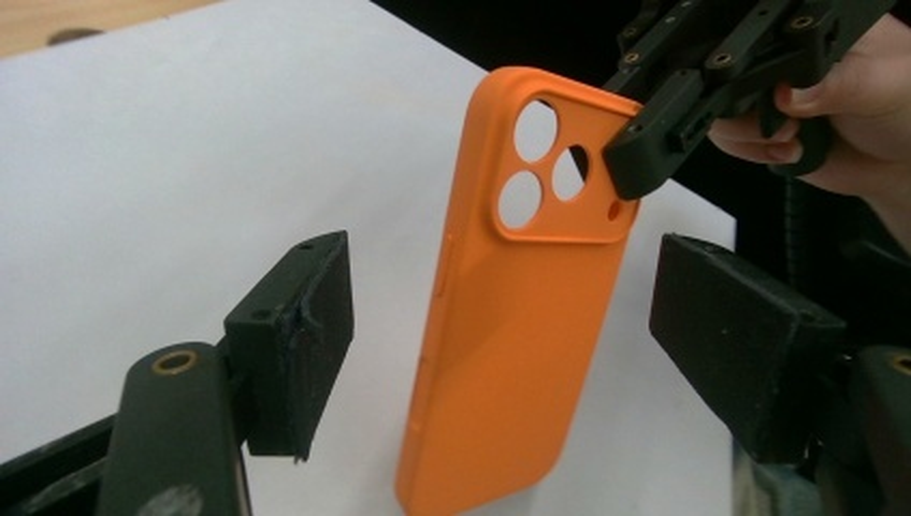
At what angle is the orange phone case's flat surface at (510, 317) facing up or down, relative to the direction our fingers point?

5° down

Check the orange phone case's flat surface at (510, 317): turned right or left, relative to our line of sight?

right

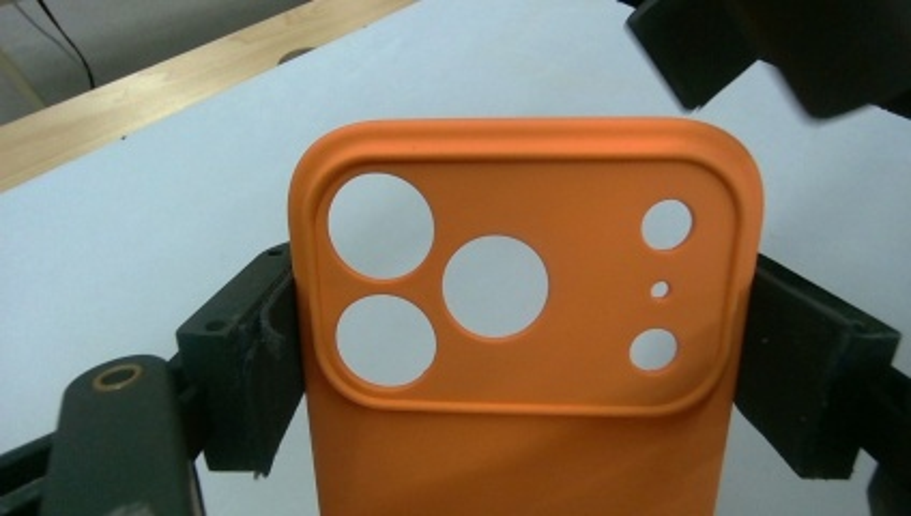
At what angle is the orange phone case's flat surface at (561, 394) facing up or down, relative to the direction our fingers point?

5° up

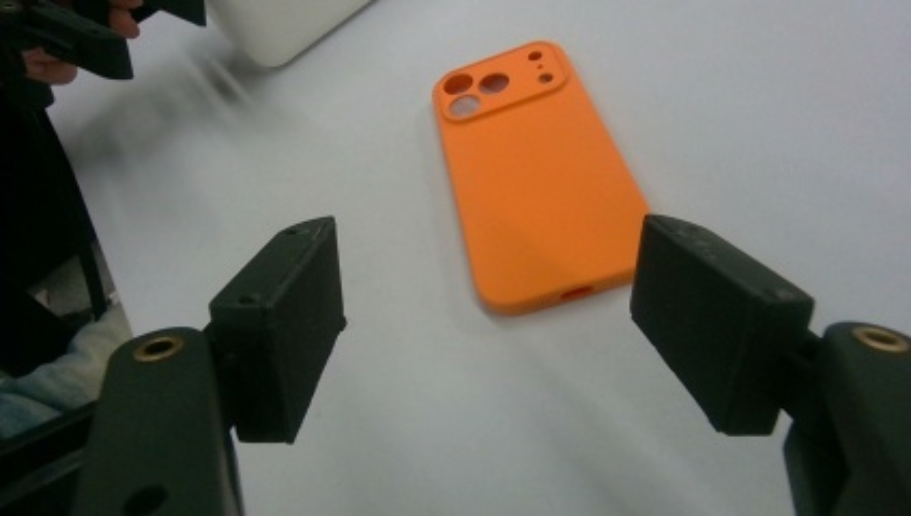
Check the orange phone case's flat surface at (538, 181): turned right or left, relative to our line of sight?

left

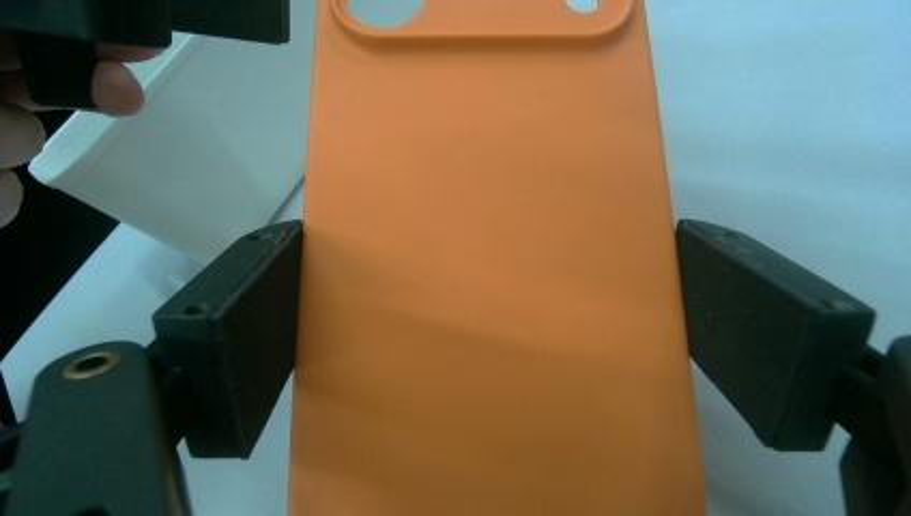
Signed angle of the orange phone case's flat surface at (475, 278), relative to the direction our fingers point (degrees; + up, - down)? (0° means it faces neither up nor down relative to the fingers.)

27

